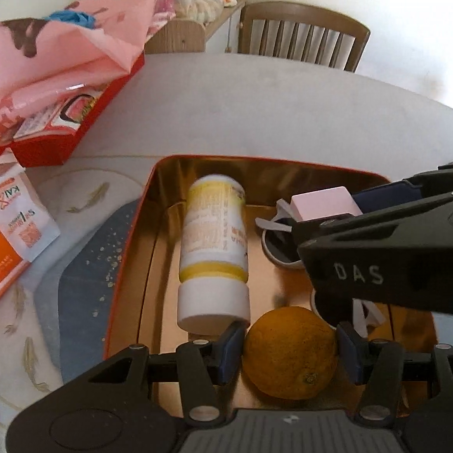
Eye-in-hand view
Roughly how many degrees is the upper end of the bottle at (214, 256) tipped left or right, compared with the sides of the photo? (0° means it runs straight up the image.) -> 0°
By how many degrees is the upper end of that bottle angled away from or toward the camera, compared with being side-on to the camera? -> 31° away
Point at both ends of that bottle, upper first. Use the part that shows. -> (216, 174) and (215, 338)
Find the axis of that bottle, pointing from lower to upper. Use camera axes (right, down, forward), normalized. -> x=0.00, y=-0.83, z=0.56
